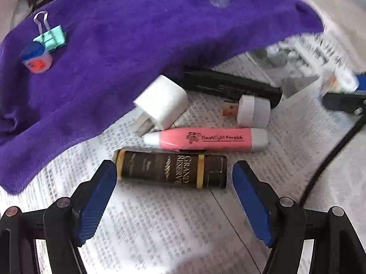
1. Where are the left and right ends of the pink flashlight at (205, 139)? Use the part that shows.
(143, 139) and (268, 138)
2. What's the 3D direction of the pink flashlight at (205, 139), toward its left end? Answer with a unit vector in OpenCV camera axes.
x=-1.00, y=-0.01, z=0.05
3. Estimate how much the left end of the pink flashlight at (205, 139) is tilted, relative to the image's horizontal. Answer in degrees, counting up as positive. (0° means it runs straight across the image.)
0
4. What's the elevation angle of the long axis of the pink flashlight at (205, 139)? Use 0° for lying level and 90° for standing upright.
1 deg
